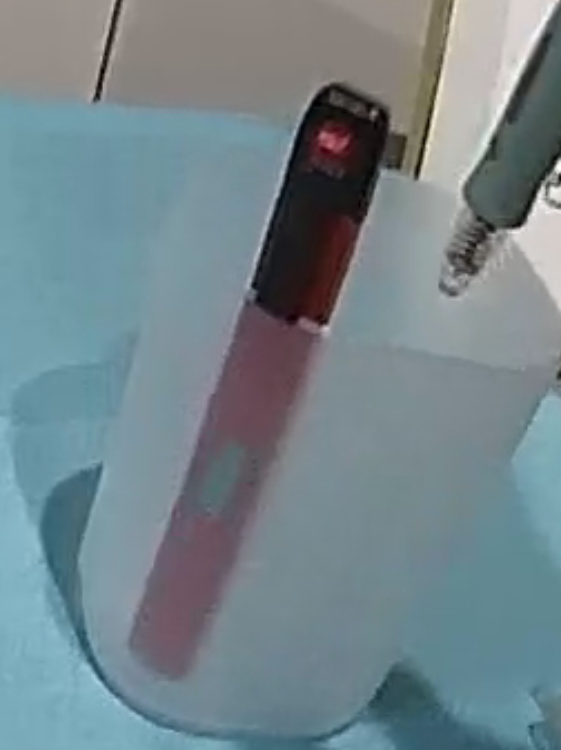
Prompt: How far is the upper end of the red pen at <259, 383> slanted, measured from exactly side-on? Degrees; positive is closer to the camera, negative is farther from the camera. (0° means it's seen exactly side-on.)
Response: 36

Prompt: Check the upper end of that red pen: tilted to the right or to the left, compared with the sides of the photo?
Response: right

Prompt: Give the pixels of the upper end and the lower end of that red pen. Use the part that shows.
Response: <356, 91> and <150, 671>

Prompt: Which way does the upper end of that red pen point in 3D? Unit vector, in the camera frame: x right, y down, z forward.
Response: (0.29, -0.78, -0.55)

